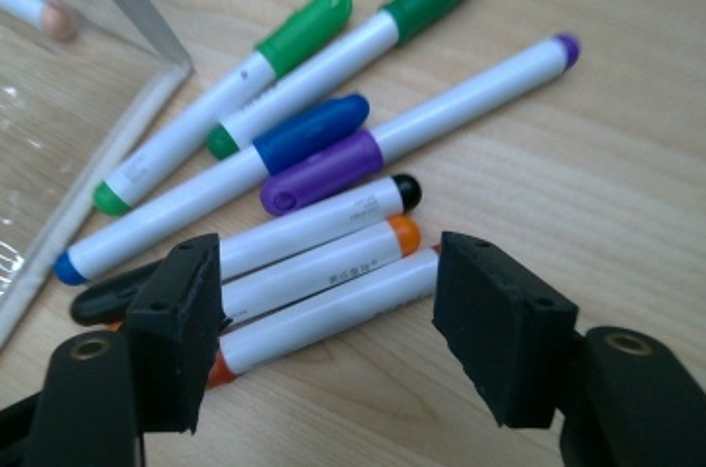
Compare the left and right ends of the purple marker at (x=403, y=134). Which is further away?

The right end.

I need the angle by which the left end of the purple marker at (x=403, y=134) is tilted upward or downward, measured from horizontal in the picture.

Downward by 27°.

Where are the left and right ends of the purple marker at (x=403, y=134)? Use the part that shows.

(x=263, y=204) and (x=580, y=46)

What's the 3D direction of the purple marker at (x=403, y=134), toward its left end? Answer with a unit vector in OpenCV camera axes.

(-0.87, 0.45, -0.18)

